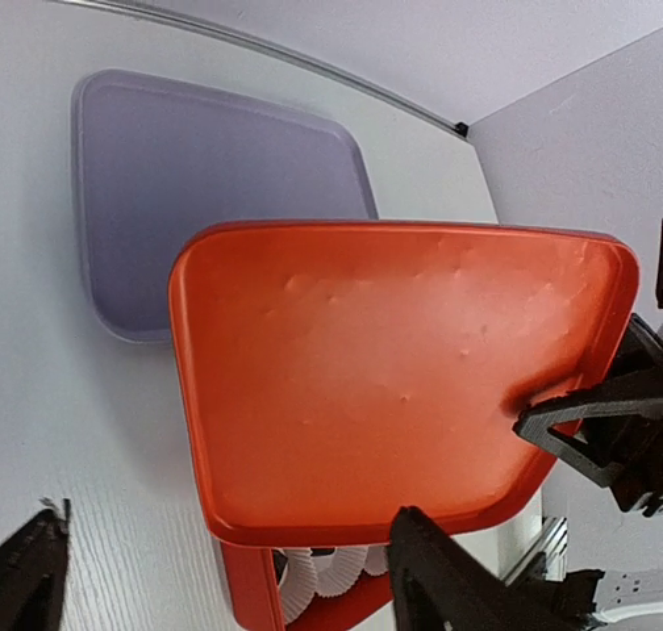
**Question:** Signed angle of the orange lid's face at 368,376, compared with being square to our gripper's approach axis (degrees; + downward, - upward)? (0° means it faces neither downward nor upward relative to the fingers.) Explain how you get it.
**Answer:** Normal (right, down, forward): x=0.11, y=0.54, z=-0.83
Fingers: x=-0.20, y=-0.44, z=0.88
Result: 7

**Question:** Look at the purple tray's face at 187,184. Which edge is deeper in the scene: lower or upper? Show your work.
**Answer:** Normal (right, down, forward): x=0.70, y=-0.20, z=-0.69
Result: upper

